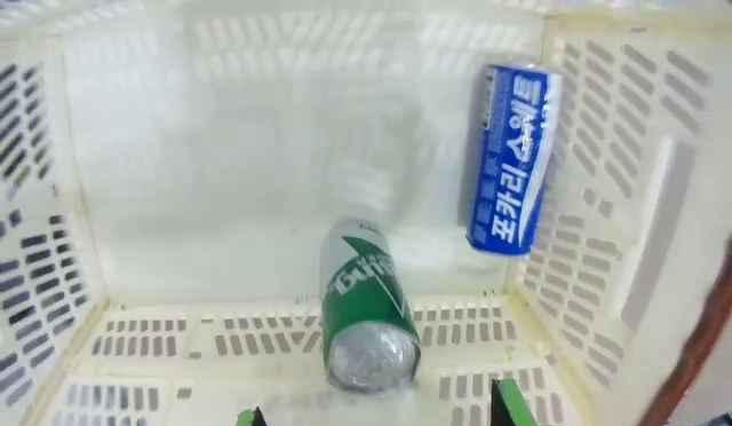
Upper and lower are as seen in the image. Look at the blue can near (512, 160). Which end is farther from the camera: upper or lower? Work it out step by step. Ends: lower (497, 254); upper (522, 66)
Axis, upper to lower (right, down, forward): x=-0.02, y=0.93, z=0.37
Result: lower
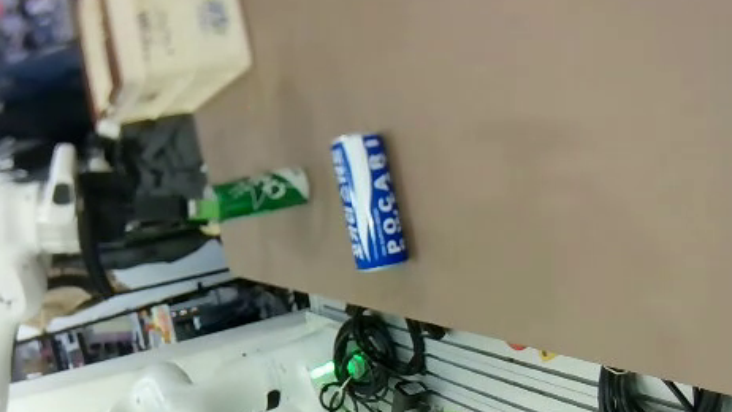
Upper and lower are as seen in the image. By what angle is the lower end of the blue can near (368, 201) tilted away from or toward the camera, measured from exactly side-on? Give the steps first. Ends: lower (380, 269); upper (356, 132)
Axis, upper to lower (right, down, forward): x=0.17, y=0.98, z=0.02
Result: 1° away
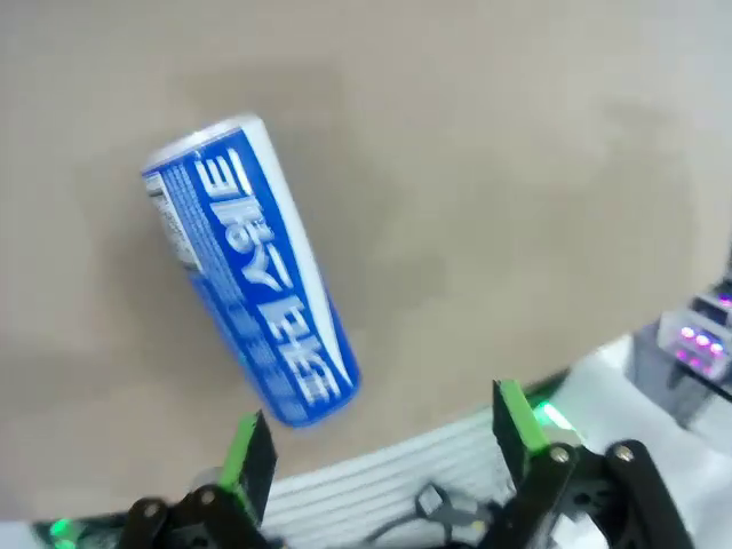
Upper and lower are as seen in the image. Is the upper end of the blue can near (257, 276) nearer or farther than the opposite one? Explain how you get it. Ends: upper (195, 132); lower (329, 415)
Axis, lower to upper (right, down, forward): x=-0.32, y=-0.86, z=-0.40
Result: nearer
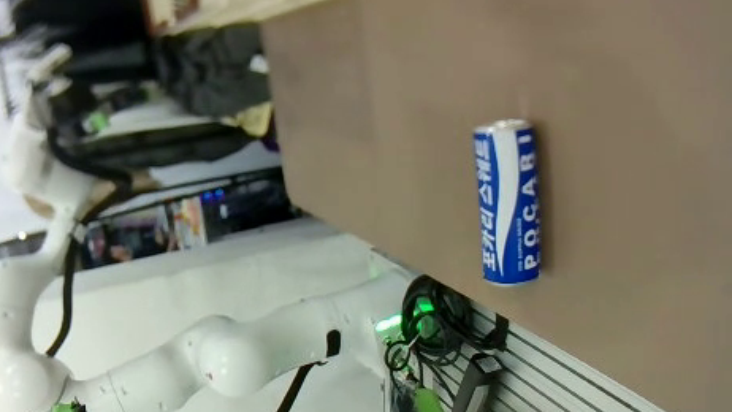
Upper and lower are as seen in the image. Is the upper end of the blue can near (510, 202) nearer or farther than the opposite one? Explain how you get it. Ends: upper (504, 120); lower (512, 284)
Axis, lower to upper (right, down, forward): x=-0.11, y=-0.97, z=-0.21
Result: nearer
